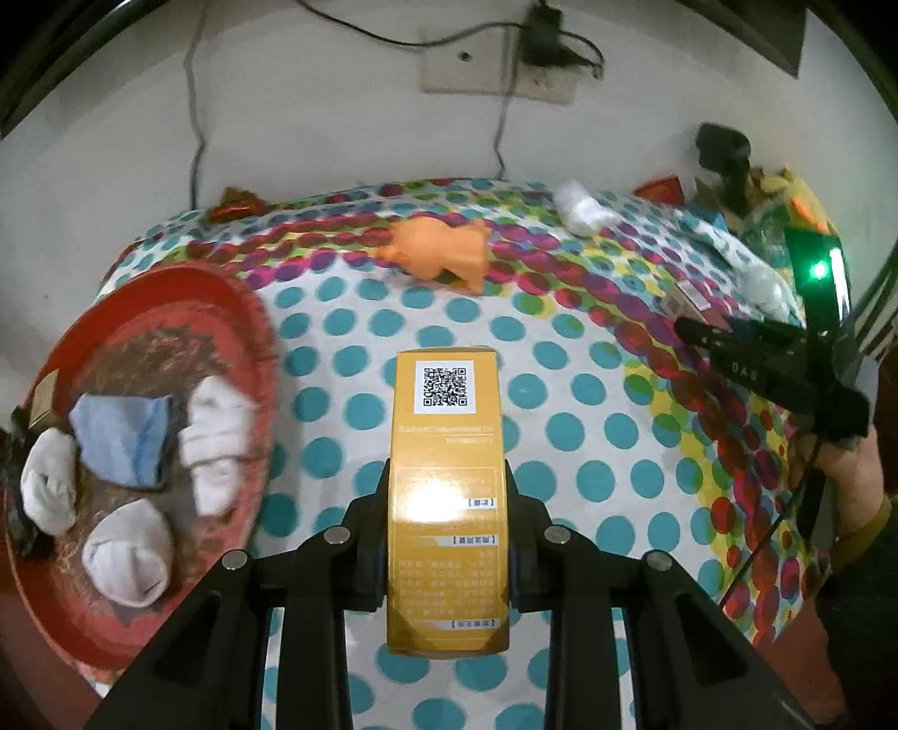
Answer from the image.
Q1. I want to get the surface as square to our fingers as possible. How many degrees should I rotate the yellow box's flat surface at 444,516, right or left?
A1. turn it right by 3°

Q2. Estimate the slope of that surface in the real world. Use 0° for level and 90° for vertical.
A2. 6°

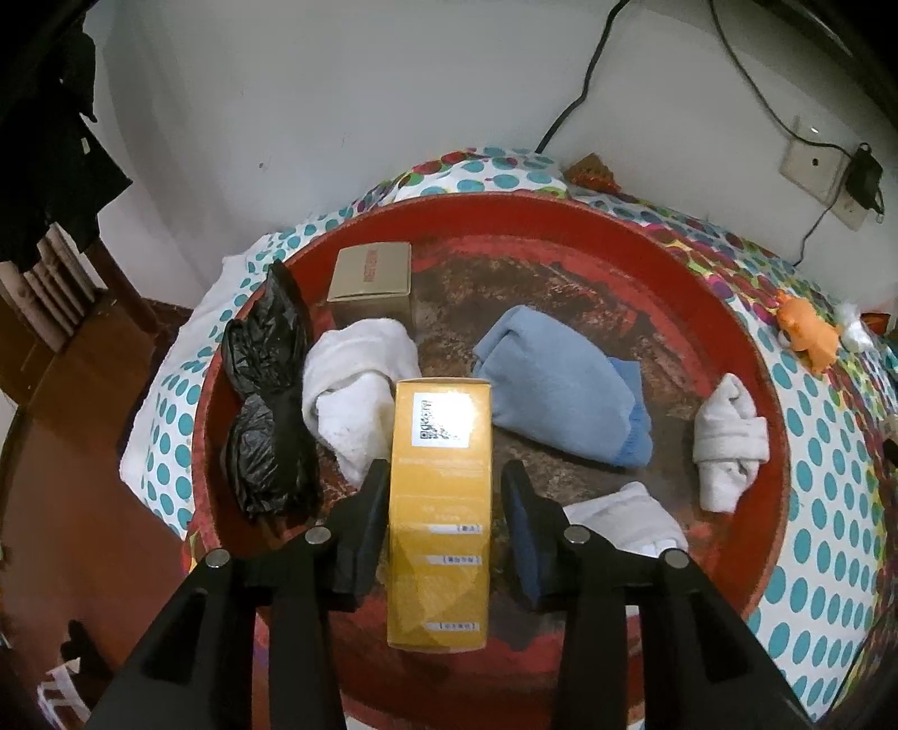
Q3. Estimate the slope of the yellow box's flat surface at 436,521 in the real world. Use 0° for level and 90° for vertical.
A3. 13°

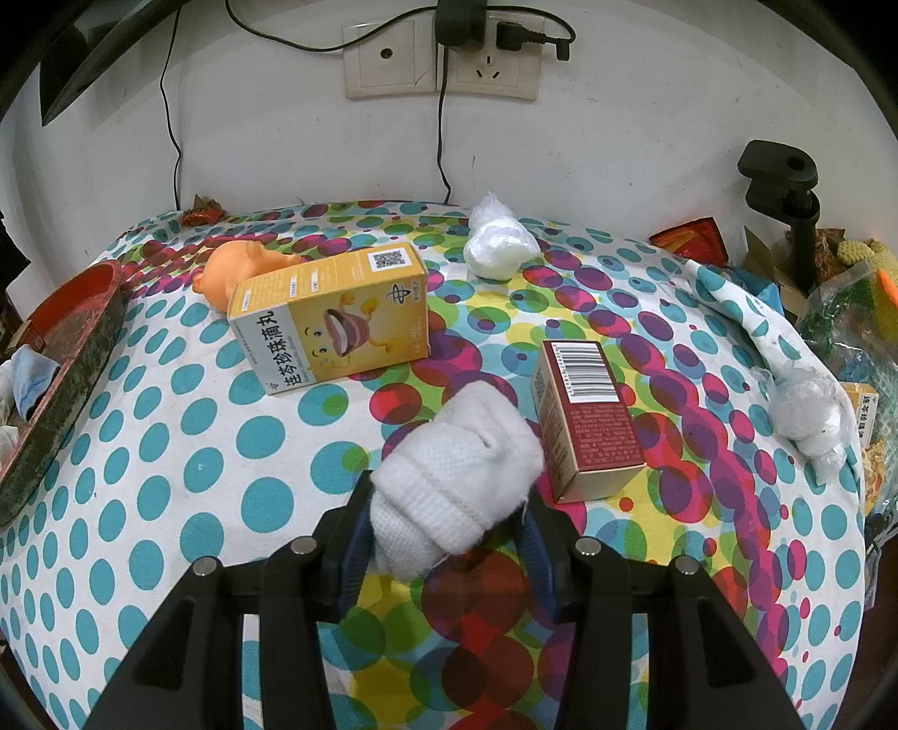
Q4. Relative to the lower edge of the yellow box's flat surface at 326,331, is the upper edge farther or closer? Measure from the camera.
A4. closer

